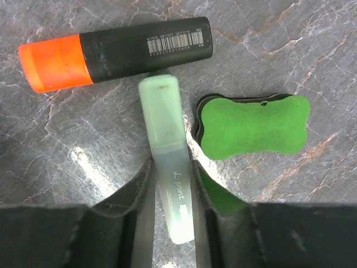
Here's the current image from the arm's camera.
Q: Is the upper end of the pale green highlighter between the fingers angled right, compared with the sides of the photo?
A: No
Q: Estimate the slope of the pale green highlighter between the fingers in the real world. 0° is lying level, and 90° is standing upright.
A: 2 degrees
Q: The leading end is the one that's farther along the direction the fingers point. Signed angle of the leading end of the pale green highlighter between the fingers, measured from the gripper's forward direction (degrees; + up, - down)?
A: 58
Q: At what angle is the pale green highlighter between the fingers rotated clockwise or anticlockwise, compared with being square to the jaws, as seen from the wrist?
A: 8 degrees anticlockwise
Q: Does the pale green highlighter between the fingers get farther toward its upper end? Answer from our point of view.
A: No
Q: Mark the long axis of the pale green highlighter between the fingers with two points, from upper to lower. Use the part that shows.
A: (x=159, y=75) and (x=183, y=243)
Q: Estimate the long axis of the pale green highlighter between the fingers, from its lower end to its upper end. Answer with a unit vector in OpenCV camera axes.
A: [-0.12, -0.95, -0.30]
